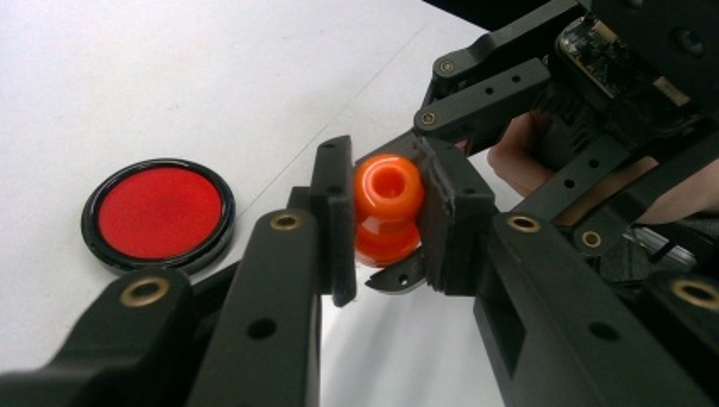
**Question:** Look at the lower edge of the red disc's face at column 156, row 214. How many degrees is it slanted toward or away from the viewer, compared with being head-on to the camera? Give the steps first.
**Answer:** Normal (right, down, forward): x=0.24, y=-0.58, z=-0.78
Result: toward by 35°

